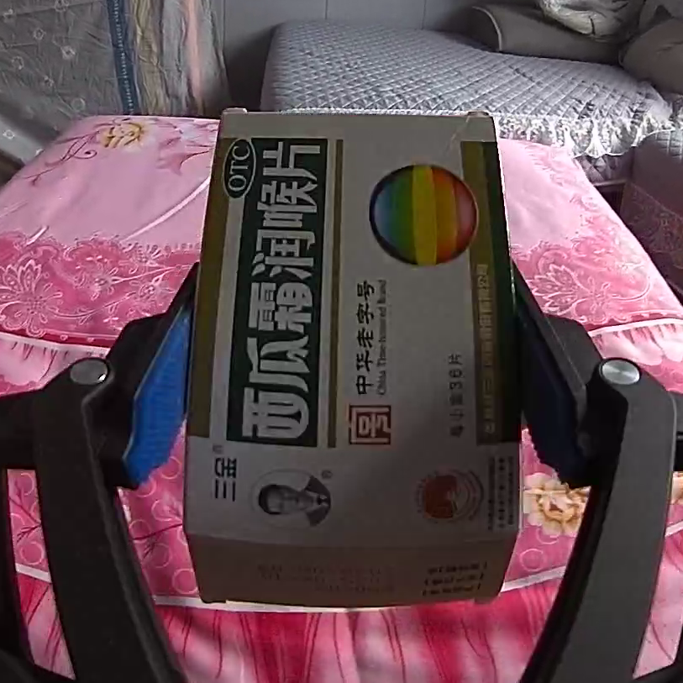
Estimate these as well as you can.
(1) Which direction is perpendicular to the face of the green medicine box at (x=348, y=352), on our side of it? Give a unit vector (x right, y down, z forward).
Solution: x=-0.04, y=-0.14, z=-0.99
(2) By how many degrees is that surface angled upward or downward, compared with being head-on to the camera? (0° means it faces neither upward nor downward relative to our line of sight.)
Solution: Up by 7 degrees.
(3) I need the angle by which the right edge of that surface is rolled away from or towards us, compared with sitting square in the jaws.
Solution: Towards by 1 degree.
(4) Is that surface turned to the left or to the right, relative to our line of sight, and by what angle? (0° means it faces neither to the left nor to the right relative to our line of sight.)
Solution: Left by 1 degree.
